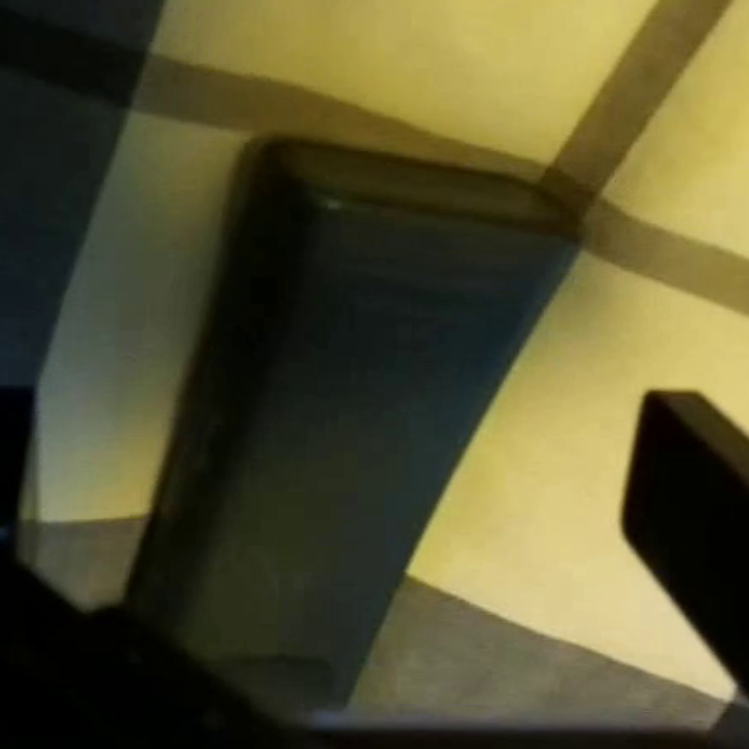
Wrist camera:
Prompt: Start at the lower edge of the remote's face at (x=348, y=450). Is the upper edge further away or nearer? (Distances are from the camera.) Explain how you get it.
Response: Normal (right, down, forward): [0.30, 0.57, -0.77]
Result: Nearer

